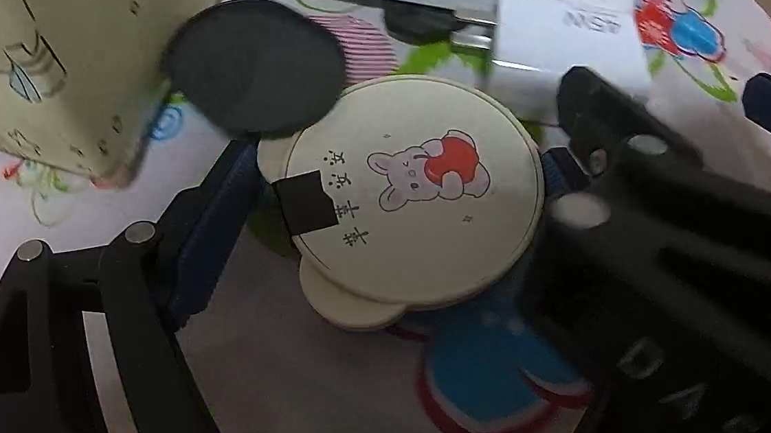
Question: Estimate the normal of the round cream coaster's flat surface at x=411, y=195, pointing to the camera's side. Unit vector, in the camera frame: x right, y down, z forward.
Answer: x=0.00, y=-0.31, z=-0.95

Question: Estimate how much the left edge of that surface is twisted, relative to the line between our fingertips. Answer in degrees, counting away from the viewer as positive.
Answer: 0

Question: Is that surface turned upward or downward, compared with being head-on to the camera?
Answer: up

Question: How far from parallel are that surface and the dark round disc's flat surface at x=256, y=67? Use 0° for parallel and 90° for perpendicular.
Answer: 5°

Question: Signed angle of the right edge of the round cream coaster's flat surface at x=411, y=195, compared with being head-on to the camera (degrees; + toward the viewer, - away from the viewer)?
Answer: -3

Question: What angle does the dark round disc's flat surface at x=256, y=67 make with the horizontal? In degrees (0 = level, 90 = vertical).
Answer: 1°

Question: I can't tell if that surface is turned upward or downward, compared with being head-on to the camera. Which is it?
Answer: up

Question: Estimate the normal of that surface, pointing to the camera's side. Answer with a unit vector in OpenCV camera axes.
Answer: x=-0.02, y=-0.38, z=-0.92

